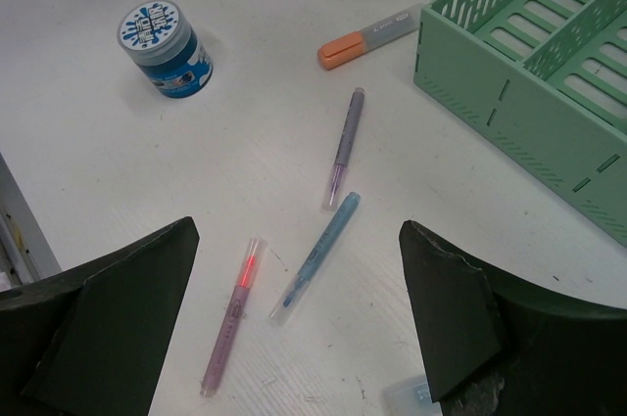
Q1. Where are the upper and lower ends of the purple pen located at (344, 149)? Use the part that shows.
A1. (360, 88) and (328, 209)

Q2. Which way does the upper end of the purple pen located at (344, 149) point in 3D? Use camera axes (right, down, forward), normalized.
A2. x=0.26, y=-0.93, z=0.24

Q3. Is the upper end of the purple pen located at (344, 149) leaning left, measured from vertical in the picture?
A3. No.

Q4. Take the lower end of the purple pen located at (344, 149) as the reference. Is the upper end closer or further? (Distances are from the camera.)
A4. Further.

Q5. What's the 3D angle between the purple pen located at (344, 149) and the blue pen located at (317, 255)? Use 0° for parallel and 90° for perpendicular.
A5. 18°.

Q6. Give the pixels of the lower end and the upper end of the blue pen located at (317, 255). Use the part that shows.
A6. (274, 321) and (357, 193)

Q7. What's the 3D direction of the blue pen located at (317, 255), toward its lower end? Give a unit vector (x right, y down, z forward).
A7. x=-0.55, y=0.82, z=-0.16

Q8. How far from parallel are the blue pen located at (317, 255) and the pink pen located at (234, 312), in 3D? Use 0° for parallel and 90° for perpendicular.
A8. 18°.

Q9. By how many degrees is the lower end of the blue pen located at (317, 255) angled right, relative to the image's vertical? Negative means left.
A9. -33

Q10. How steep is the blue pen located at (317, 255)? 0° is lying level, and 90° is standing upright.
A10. 2°.

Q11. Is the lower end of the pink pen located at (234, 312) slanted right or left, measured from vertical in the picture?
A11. Left.

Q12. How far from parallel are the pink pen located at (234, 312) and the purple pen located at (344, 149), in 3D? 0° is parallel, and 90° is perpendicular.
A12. 3°.

